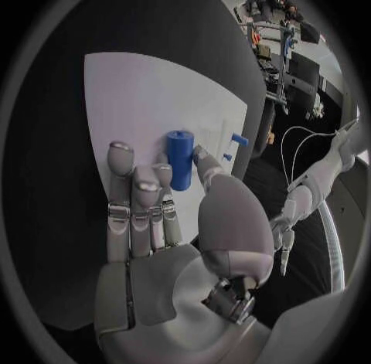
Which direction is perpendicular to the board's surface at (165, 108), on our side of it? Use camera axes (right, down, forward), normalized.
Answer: (0.67, 0.44, -0.59)
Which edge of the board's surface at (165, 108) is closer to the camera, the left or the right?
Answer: the left edge
